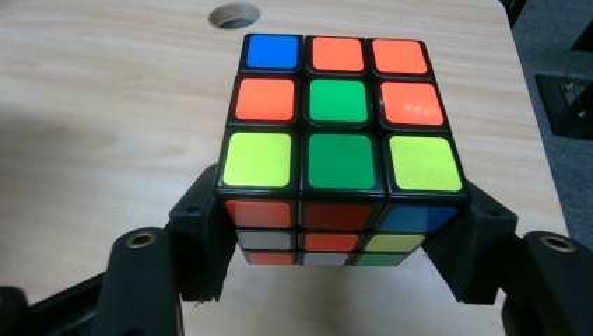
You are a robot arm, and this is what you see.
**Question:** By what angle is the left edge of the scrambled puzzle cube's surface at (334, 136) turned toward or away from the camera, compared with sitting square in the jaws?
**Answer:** 1° toward

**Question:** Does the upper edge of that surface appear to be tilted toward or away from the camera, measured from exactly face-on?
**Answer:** Away

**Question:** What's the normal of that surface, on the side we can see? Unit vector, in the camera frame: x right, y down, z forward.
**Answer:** x=0.02, y=-0.48, z=-0.88

